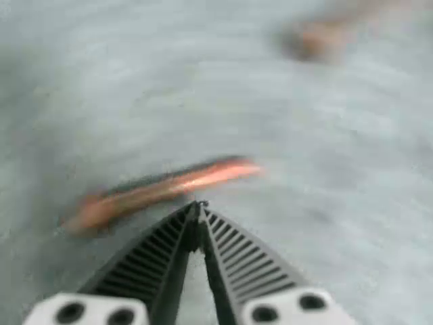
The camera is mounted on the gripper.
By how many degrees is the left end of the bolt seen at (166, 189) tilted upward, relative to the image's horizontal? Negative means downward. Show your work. Ends: left (62, 221); right (257, 160)
Result: -17
